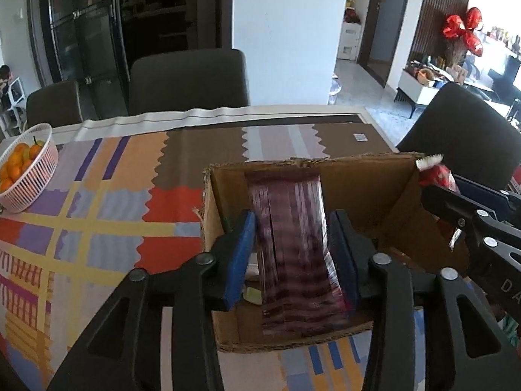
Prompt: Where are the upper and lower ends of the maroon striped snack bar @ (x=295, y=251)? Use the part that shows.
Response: (x=286, y=167) and (x=305, y=334)

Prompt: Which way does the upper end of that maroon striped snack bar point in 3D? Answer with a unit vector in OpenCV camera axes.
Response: (-0.05, -0.95, 0.32)

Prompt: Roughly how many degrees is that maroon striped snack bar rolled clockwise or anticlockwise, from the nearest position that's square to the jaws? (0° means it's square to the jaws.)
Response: anticlockwise by 8°

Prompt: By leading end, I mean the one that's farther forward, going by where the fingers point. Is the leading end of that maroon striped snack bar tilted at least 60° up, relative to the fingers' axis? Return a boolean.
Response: false

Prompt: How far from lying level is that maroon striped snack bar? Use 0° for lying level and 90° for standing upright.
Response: 19°

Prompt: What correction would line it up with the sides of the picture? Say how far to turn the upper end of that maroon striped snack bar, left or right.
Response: turn it right by 7°

